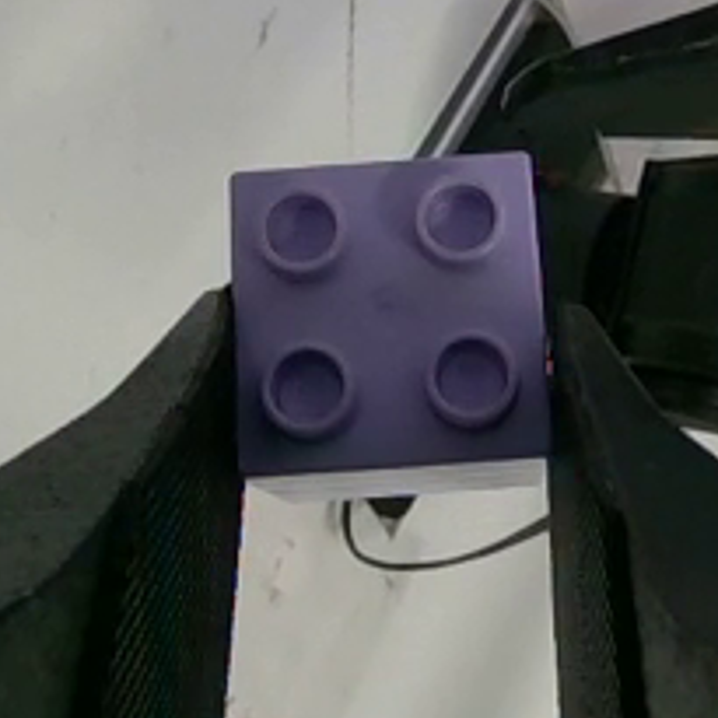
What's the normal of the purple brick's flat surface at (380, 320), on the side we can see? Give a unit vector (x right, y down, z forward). x=-0.08, y=-0.13, z=-0.99
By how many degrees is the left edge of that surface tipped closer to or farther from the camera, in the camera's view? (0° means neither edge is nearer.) 4° farther from the camera
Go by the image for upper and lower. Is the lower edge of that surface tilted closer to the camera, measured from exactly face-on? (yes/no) yes
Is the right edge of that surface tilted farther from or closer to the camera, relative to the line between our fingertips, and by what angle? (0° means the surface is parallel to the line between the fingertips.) 0°
